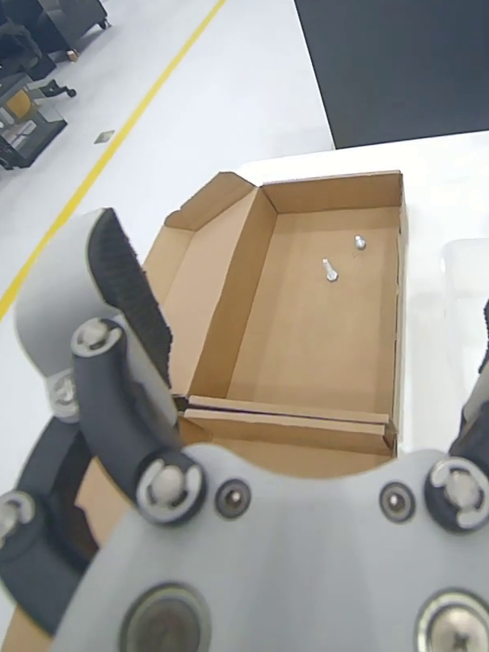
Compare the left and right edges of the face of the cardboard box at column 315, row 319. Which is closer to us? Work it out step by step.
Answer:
Normal (right, down, forward): x=-0.41, y=-0.43, z=-0.81
Result: right
